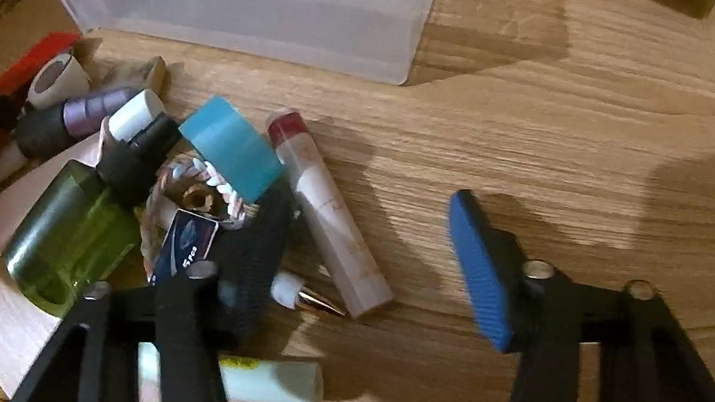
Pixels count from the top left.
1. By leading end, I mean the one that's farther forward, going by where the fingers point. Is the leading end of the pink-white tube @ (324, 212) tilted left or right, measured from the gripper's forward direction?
Left.
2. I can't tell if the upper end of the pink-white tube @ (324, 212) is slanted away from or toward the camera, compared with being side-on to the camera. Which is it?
Away.
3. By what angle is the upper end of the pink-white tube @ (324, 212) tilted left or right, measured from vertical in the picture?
25° left.
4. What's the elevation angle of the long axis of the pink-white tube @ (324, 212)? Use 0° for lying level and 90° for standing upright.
3°.
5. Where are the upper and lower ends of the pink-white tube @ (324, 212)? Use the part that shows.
(280, 110) and (373, 311)
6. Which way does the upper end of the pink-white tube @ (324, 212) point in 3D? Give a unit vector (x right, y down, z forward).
(-0.42, -0.84, 0.33)
